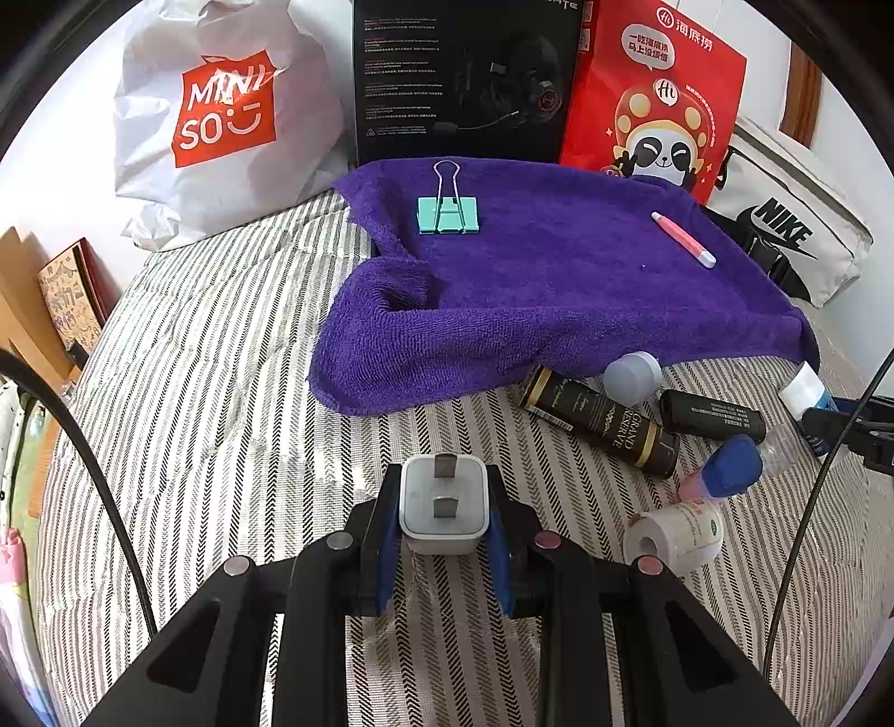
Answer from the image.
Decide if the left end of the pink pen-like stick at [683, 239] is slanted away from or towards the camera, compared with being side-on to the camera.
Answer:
away
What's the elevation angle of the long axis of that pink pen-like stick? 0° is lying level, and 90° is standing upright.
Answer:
0°
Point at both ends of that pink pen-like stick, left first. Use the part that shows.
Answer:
[651, 213] and [714, 267]
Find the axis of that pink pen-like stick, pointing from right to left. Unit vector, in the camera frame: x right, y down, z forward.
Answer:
x=-0.32, y=-0.74, z=0.59
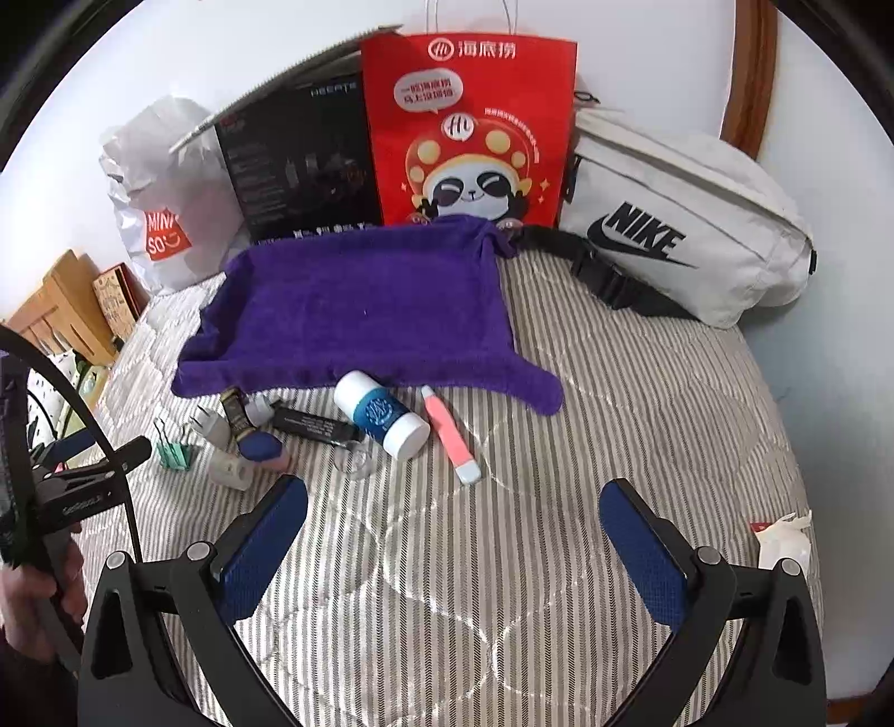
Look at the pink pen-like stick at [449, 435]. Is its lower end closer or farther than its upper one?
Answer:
closer
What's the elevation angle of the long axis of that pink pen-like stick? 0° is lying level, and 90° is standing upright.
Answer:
3°
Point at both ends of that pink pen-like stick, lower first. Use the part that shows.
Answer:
[474, 483] and [425, 386]
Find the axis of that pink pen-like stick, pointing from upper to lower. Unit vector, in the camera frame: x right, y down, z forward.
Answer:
x=0.41, y=0.73, z=-0.54
